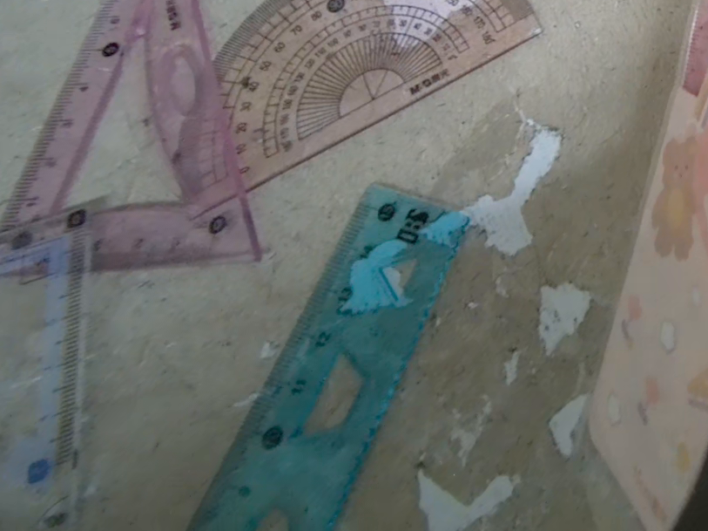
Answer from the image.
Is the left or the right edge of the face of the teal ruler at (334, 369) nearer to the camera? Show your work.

Normal (right, down, forward): x=-0.48, y=-0.10, z=-0.87
Result: the right edge

